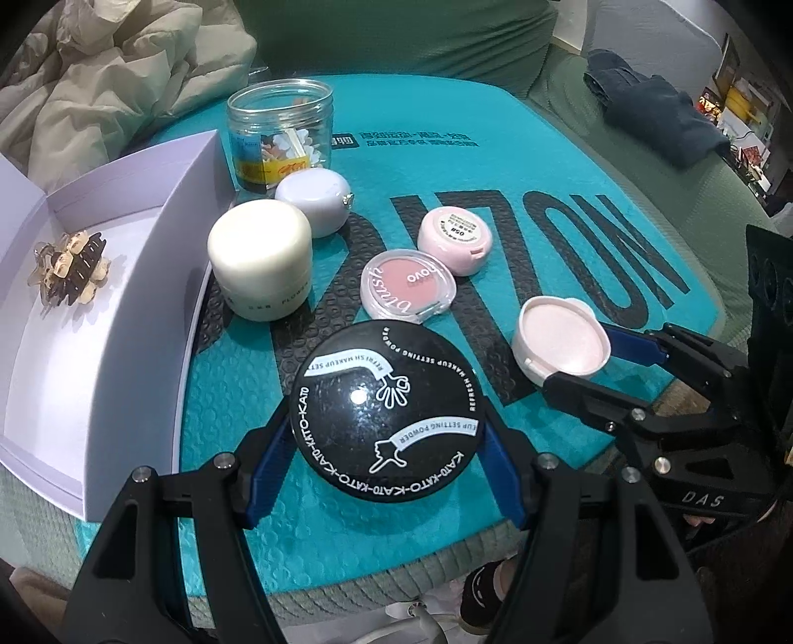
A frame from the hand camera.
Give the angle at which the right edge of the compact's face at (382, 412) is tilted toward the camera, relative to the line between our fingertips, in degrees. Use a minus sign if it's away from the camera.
-5

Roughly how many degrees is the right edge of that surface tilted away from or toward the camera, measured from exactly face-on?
5 degrees away from the camera

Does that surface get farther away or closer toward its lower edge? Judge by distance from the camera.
closer

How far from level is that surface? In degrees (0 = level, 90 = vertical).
3 degrees

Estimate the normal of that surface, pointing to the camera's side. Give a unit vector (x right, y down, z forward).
[0.13, -0.54, -0.83]

